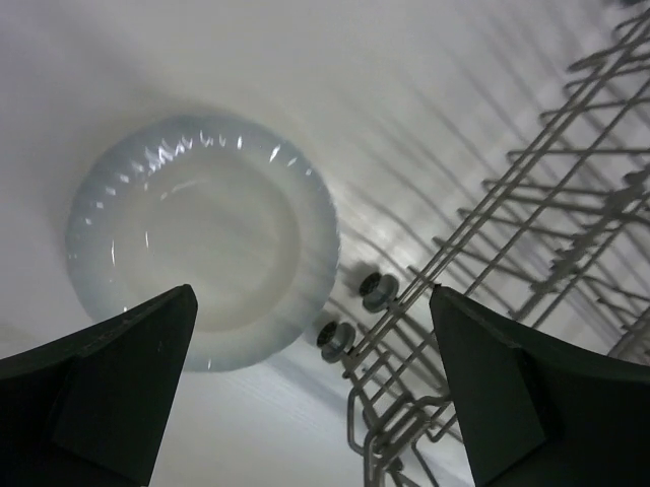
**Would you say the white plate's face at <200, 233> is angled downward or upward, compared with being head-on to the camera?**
down

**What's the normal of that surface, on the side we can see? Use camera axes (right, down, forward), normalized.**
(0.20, 0.20, -0.96)

